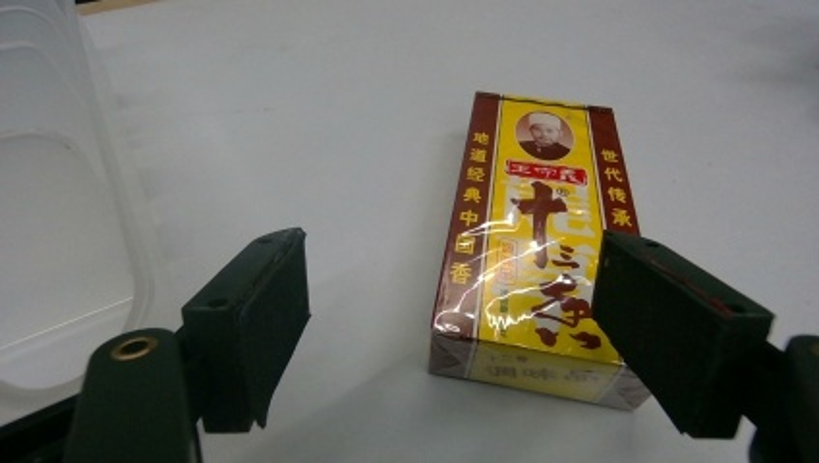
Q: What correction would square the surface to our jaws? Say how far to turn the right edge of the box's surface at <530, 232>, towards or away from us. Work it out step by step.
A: Normal (right, down, forward): [0.02, -0.66, -0.75]
Line between the fingertips: [1.00, 0.00, 0.00]
Result: Turn it towards us by 1 degree.
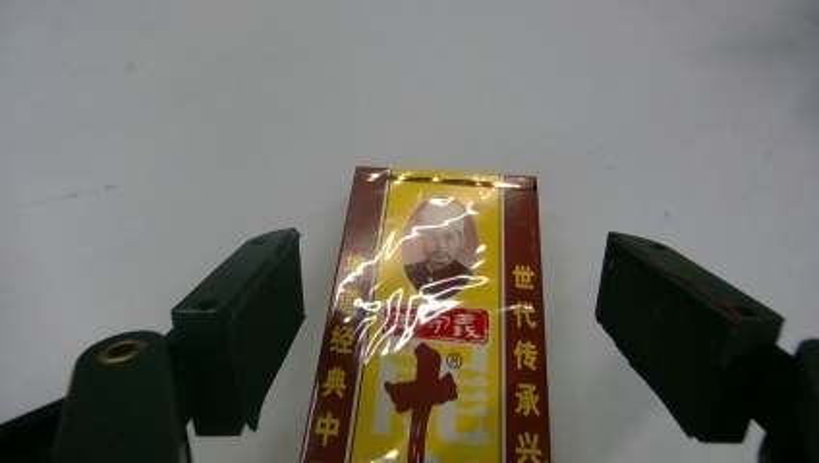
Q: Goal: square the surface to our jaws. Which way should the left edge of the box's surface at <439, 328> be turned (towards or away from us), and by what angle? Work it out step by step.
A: Normal (right, down, forward): [-0.02, -0.47, -0.88]
Line between the fingertips: [1.00, 0.00, 0.00]
Result: Turn it towards us by 1 degree.
